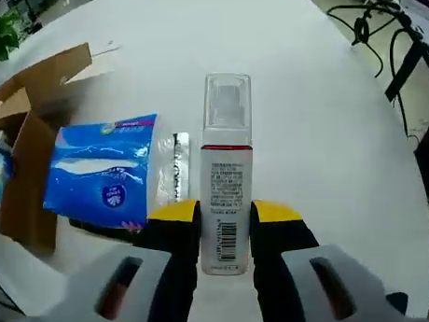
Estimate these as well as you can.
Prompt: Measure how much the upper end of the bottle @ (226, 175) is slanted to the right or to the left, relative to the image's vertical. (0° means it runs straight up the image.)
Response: 1° right

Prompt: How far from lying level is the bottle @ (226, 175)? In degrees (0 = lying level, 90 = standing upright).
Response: 25°

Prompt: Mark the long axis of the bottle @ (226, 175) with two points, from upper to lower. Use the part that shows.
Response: (228, 74) and (223, 274)

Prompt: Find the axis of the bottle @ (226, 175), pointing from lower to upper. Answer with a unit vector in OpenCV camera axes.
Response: x=0.02, y=-1.00, z=-0.06

